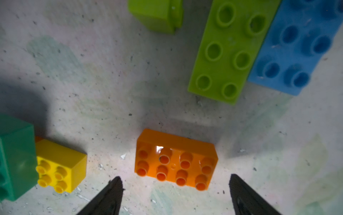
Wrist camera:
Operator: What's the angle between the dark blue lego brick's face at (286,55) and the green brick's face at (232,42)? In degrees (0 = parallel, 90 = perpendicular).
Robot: 1 degree
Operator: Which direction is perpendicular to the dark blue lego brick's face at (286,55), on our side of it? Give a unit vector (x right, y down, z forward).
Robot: (-0.20, 0.31, -0.93)
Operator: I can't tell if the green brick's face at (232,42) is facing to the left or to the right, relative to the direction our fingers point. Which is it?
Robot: Left
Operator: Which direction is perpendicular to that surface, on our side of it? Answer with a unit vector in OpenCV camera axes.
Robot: (-0.18, 0.33, -0.93)
